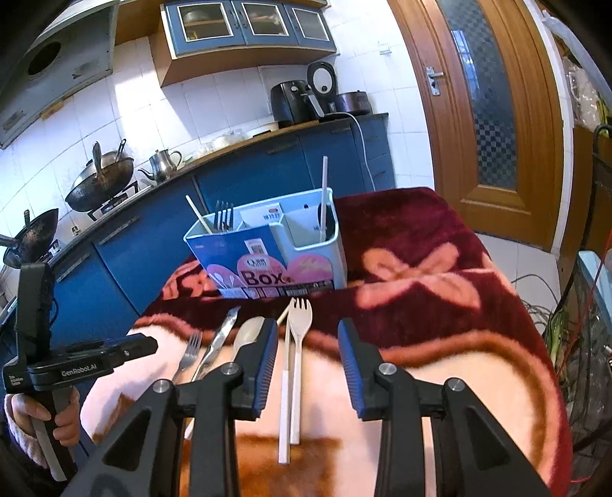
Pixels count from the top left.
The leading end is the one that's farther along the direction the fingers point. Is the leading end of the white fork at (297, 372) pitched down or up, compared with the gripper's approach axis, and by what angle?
up by 20°

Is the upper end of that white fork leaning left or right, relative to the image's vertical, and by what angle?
right by 3°

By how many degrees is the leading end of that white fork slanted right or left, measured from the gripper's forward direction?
right by 1°

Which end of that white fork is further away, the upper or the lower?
the upper end

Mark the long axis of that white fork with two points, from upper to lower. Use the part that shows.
(301, 298) and (294, 444)

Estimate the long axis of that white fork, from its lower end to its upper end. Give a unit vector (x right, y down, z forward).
(0.02, -0.52, 0.85)

